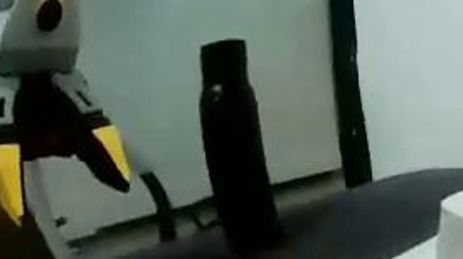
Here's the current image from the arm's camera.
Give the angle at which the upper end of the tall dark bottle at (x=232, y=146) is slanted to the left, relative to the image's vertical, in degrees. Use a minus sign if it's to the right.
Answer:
9
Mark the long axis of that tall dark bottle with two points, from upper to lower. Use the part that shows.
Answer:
(x=222, y=40) and (x=256, y=249)
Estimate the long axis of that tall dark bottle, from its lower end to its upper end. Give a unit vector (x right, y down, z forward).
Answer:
[-0.17, -0.99, 0.02]
